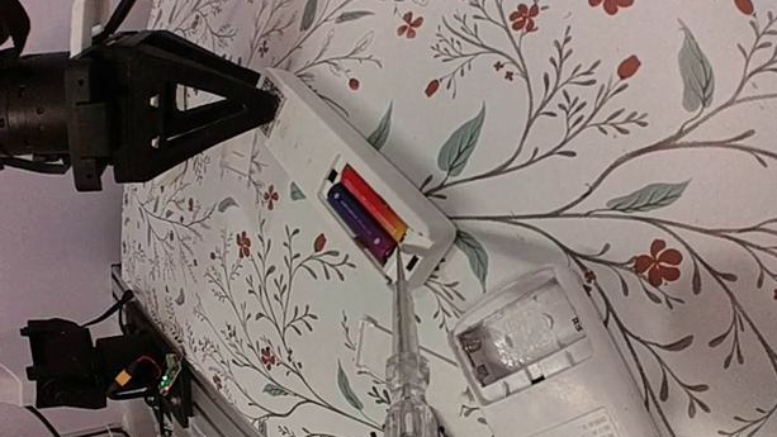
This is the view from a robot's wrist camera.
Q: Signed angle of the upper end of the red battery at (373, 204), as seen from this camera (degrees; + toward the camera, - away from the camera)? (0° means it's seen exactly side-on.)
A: -33
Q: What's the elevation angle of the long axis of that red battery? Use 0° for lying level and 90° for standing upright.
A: 2°
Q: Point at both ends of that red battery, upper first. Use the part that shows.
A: (342, 170) and (405, 237)
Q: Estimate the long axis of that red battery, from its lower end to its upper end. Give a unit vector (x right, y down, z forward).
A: (-0.60, -0.63, 0.49)
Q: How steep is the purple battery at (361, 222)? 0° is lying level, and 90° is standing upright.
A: 2°
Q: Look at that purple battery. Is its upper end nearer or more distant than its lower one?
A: more distant
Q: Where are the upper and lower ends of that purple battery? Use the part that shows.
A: (331, 188) and (391, 257)
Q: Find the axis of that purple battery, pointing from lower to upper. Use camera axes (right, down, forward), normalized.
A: (-0.59, -0.64, 0.49)
